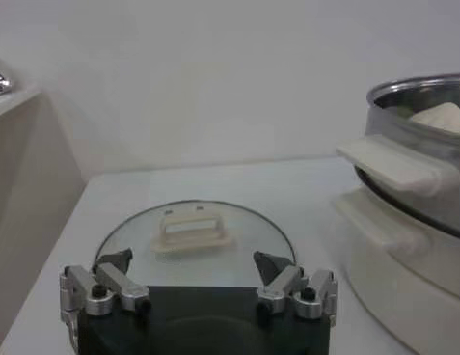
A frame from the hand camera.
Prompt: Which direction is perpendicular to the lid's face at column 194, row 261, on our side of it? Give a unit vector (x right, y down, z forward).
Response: x=0.01, y=-0.86, z=-0.50

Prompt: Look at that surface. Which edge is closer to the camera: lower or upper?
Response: Lower

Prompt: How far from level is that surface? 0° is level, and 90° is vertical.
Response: 2°

